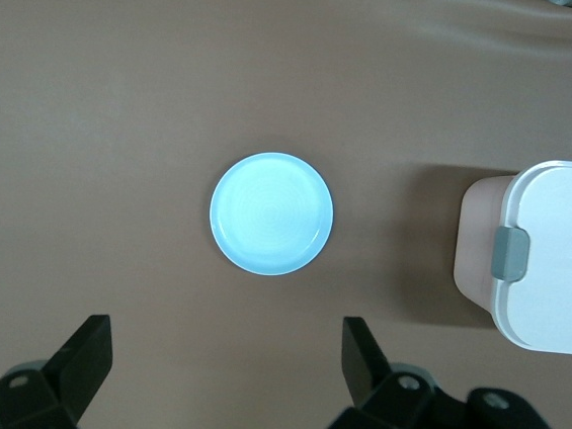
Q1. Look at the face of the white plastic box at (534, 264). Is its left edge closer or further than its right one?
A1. Closer.

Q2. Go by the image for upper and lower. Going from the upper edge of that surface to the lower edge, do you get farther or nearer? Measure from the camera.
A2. Farther.

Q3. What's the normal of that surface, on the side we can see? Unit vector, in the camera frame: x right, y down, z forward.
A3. [0.18, 0.11, -0.98]

